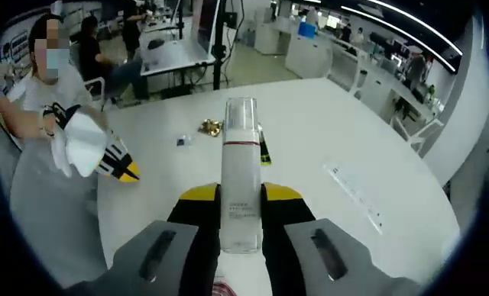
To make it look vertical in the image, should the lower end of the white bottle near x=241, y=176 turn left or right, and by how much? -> turn it right by 1°
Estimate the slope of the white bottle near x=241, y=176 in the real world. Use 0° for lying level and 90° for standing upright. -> 25°
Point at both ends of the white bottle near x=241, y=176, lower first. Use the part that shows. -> x=239, y=252 and x=243, y=97
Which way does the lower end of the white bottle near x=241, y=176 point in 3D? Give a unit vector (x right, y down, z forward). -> x=-0.02, y=0.96, z=-0.27
